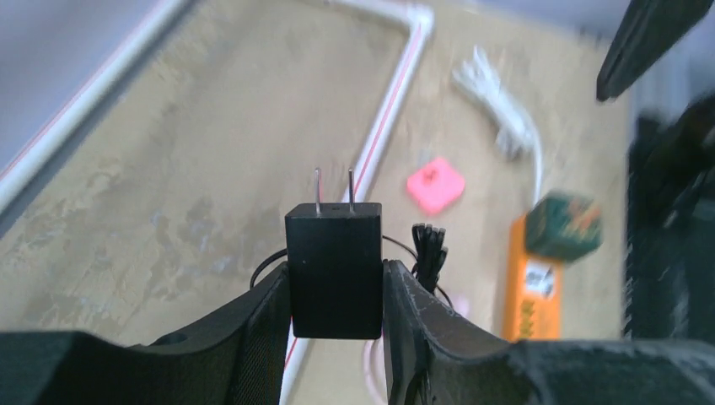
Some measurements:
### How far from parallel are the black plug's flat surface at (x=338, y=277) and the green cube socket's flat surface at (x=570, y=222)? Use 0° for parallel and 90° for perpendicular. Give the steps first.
Normal (right, down, forward): (-0.03, 0.20, -0.98)
Other normal: (0.00, -0.49, -0.87)
Result: 41 deg

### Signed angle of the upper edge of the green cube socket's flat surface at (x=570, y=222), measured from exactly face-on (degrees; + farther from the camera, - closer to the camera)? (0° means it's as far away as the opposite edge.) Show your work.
Normal (right, down, forward): (0.00, -0.49, -0.87)
Result: 30

